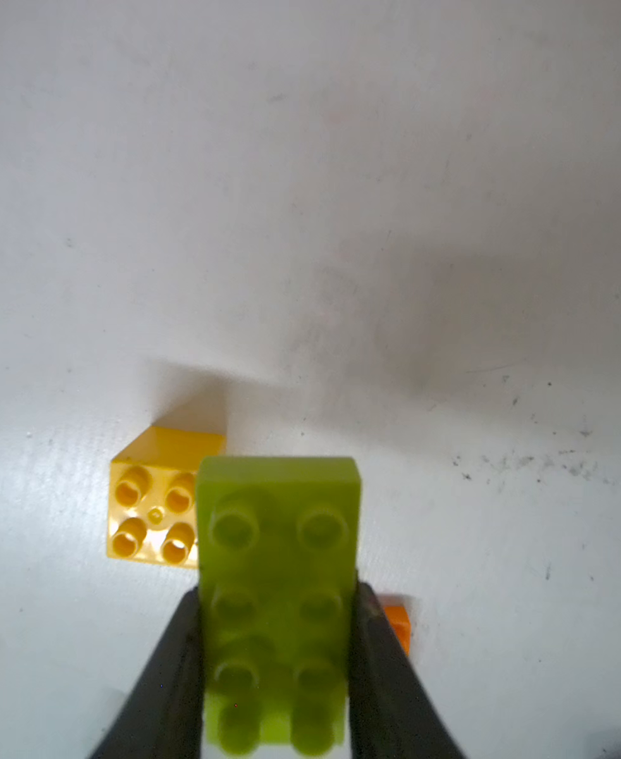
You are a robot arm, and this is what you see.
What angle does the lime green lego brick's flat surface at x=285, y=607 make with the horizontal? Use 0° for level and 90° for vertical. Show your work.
Normal (right, down, forward): (0.15, 0.15, -0.98)
Up: (0.09, 0.15, -0.98)
Result: 3 degrees.
